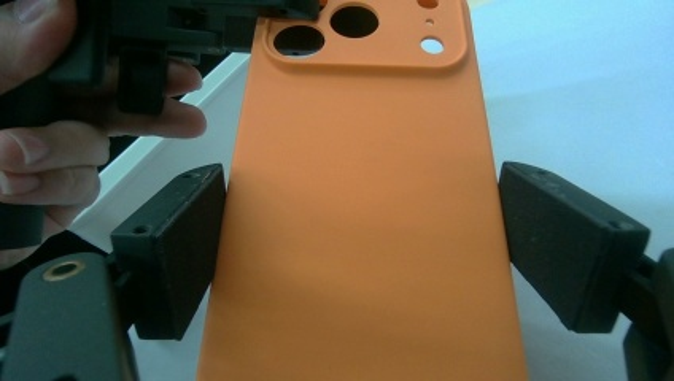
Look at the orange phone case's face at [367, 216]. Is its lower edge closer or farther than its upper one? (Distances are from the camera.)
closer
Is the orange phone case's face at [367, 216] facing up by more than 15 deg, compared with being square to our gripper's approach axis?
yes
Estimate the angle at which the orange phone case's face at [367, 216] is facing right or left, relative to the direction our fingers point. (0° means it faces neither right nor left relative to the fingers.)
left by 2 deg
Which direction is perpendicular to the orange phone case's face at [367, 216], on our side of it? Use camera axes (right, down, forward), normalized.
[-0.02, -0.35, -0.94]
